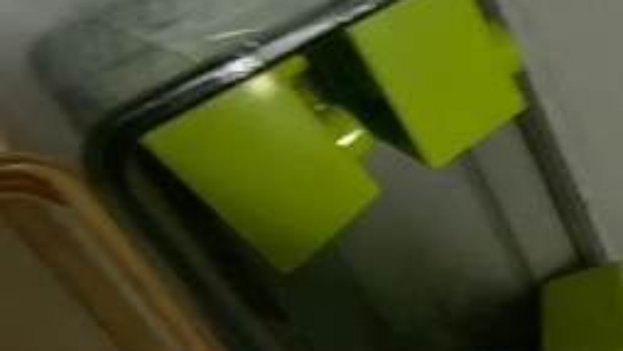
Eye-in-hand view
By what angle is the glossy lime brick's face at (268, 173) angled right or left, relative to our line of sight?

22 degrees right

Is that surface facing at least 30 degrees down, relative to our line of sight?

no

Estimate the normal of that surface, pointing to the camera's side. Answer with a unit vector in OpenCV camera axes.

x=0.40, y=0.24, z=-0.89

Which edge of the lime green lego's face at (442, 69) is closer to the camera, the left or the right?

the left edge

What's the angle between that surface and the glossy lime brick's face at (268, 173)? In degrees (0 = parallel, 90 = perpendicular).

3 degrees

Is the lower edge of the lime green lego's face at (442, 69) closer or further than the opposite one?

further

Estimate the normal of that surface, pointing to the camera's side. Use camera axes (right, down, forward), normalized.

x=0.35, y=0.24, z=-0.91

